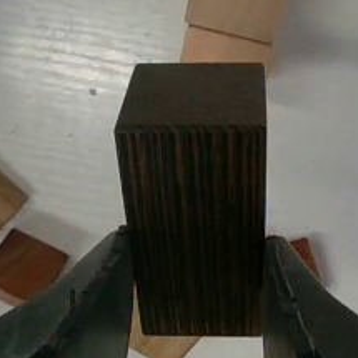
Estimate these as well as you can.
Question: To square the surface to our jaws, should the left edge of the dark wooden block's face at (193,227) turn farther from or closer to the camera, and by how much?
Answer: Turn it closer to the camera by 2 deg.

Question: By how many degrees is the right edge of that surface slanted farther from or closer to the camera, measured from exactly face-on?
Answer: Closer by 6 deg.

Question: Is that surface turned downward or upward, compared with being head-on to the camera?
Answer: Down.

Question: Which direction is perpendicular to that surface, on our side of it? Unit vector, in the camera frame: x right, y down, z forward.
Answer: (-0.10, 0.56, -0.82)

